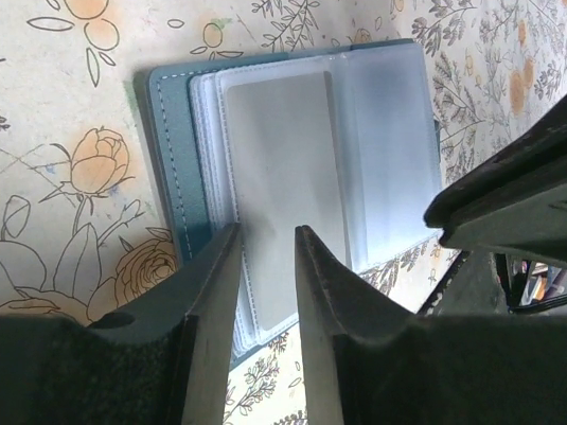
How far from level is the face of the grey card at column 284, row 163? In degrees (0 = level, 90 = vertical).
3°
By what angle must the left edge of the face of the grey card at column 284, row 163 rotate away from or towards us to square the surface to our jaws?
turn it 43° away from us
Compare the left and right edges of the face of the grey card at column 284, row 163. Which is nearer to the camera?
the left edge
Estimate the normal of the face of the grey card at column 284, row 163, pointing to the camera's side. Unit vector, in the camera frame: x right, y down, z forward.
x=0.70, y=0.07, z=-0.71
